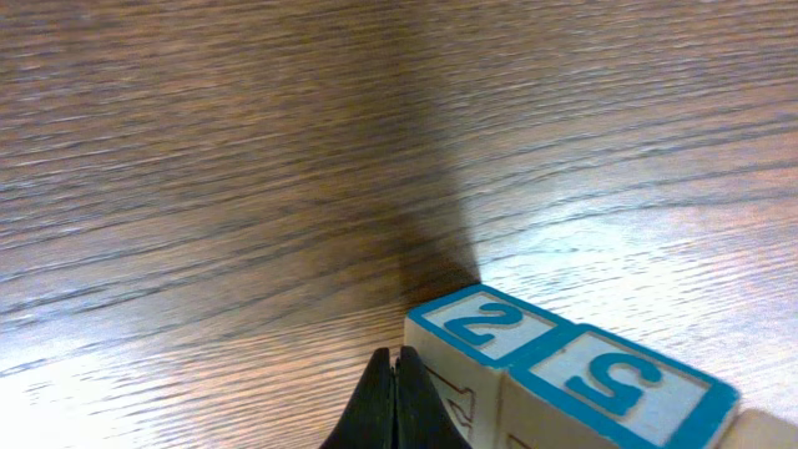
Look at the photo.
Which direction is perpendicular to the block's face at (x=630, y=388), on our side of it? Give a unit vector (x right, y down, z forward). x=0.01, y=-0.96, z=-0.28
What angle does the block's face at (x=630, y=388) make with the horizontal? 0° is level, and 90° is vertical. 89°
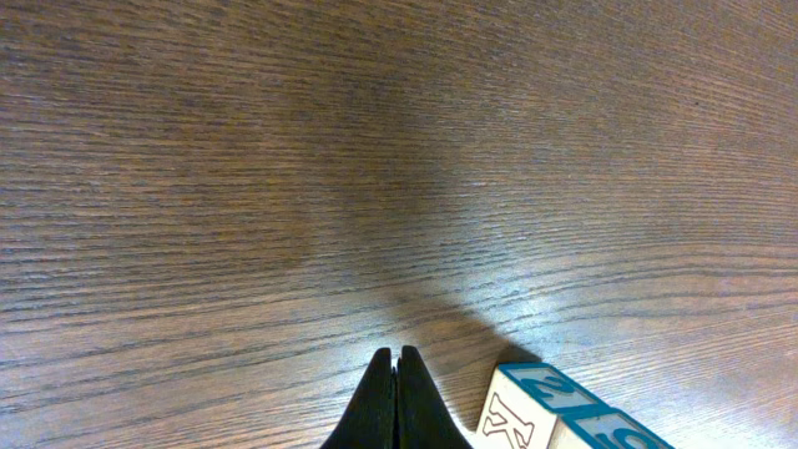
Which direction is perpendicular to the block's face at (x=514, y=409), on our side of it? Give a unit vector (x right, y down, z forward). x=-0.89, y=-0.21, z=-0.40
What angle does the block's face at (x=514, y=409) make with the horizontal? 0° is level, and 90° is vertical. 87°
